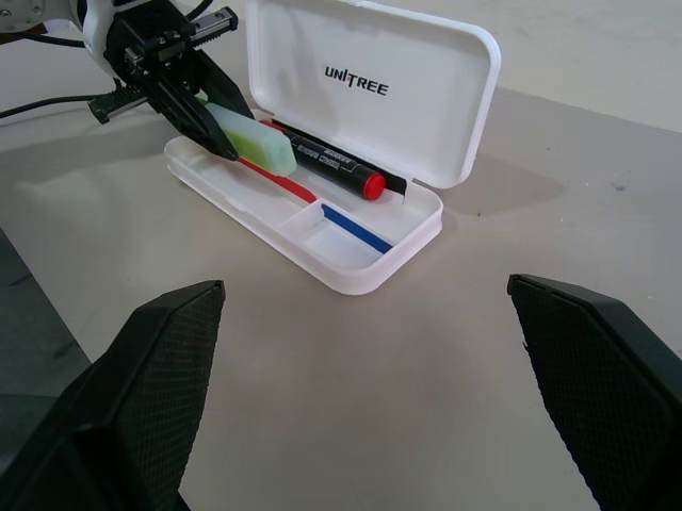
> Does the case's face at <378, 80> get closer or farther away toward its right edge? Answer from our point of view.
closer
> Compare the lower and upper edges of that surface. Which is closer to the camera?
the upper edge
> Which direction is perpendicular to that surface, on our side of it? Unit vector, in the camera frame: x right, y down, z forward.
[-0.68, 0.40, -0.61]
